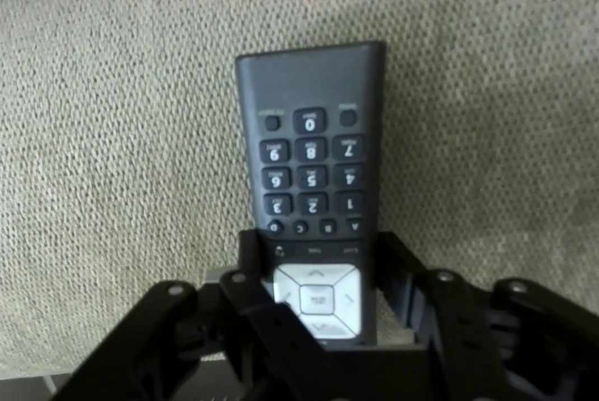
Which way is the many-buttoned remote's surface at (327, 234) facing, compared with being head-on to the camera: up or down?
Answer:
Down.
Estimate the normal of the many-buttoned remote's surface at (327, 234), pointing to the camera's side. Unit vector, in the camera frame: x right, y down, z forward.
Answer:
[-0.04, 0.32, -0.95]
